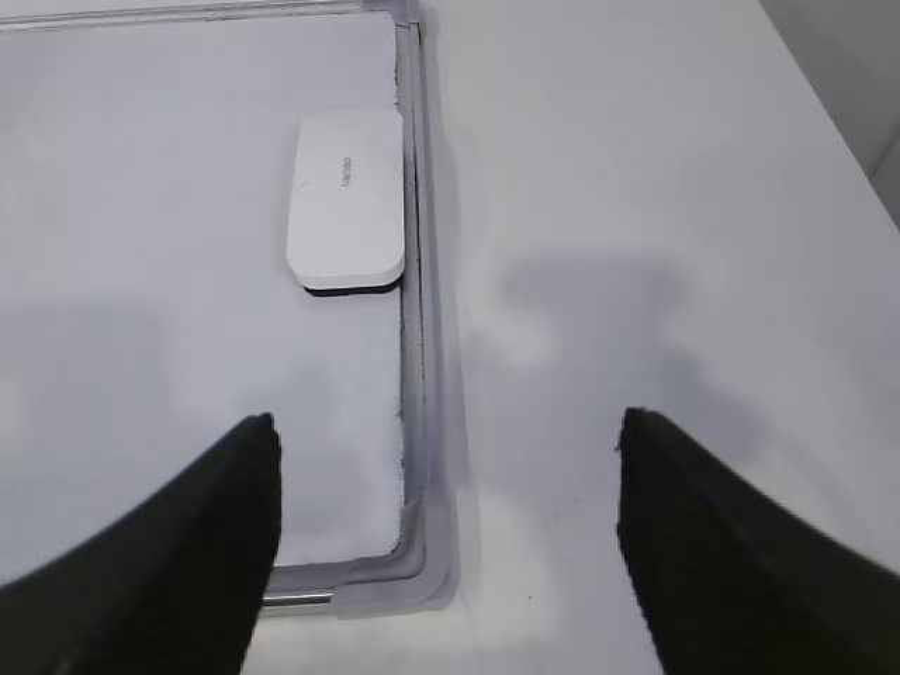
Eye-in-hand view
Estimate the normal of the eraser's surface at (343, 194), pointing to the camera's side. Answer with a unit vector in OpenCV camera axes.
(-0.03, -0.59, -0.81)
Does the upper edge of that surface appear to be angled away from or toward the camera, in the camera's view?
Away.
